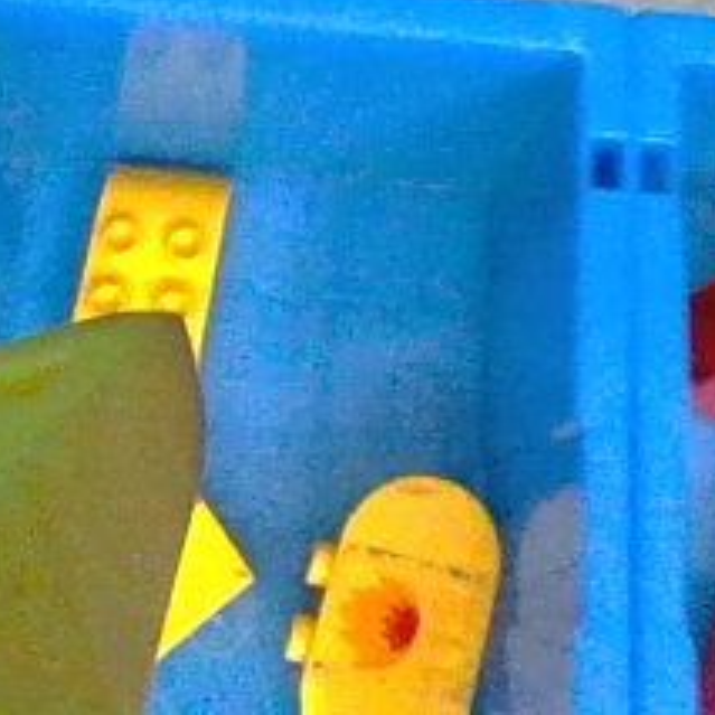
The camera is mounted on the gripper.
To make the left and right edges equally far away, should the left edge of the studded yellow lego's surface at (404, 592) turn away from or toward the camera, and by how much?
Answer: turn it away from the camera by 3 deg
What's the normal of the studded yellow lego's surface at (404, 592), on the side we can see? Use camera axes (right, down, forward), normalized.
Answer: x=0.02, y=-0.13, z=-0.99
